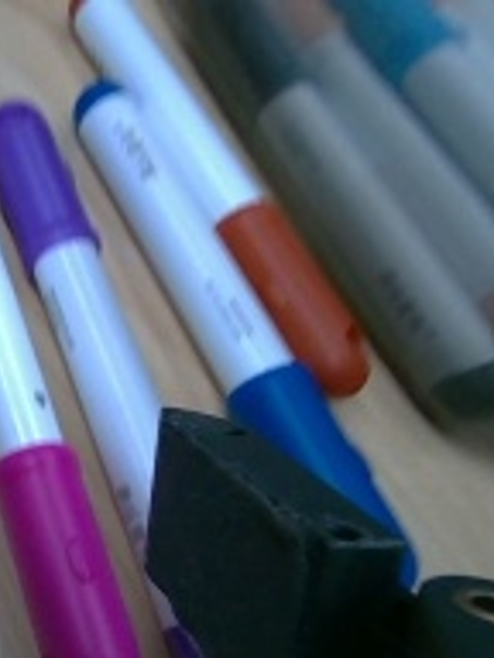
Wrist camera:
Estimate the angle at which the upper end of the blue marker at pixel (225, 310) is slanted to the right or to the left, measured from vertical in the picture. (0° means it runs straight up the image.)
Left by 33 deg
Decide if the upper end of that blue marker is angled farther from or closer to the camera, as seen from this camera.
Farther
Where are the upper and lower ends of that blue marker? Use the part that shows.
(82, 94) and (377, 543)
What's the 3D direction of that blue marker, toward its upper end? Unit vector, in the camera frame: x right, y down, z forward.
(-0.50, -0.80, 0.34)
